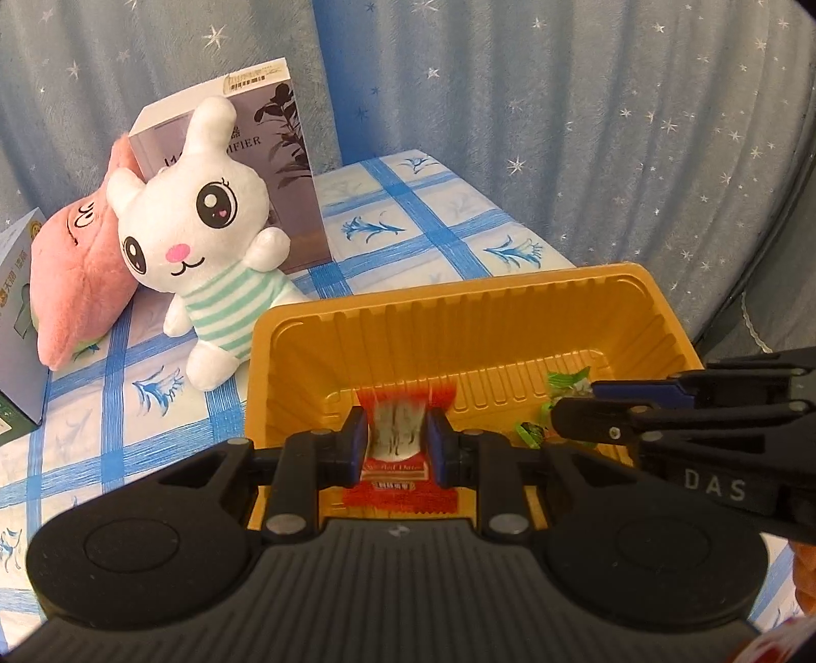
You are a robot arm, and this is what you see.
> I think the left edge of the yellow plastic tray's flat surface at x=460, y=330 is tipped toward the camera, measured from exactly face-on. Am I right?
yes
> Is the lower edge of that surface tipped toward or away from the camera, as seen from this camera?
away
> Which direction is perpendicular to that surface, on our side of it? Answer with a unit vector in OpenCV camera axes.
[0.13, 0.62, -0.77]
